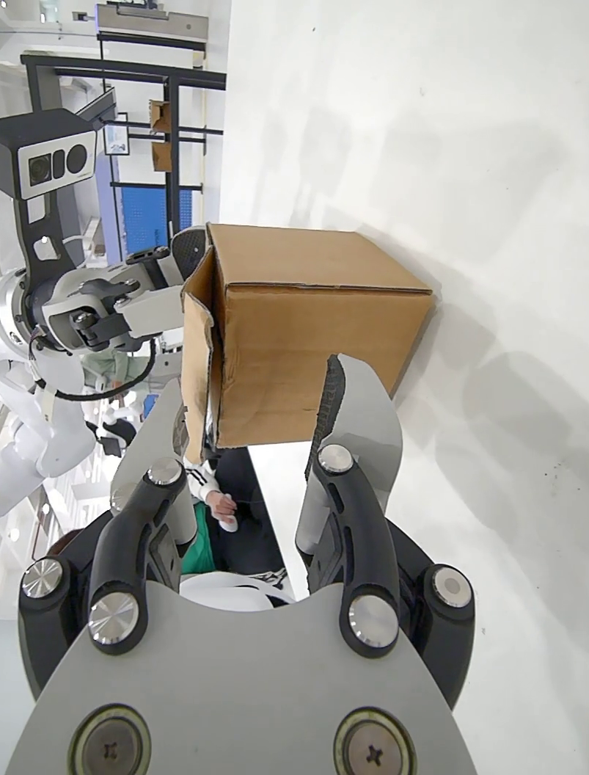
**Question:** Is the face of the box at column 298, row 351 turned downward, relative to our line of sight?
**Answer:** Yes

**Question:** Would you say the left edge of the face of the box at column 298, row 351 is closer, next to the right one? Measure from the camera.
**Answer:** Yes

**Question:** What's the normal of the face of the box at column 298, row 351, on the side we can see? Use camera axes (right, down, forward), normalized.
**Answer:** [0.29, 0.64, -0.72]

